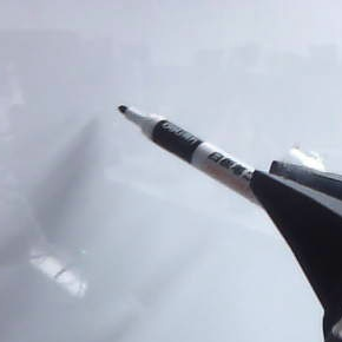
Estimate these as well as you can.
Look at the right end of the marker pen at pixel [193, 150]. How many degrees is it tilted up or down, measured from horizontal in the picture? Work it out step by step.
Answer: Ends: right [262, 191]; left [119, 106]
Result: 31° down.
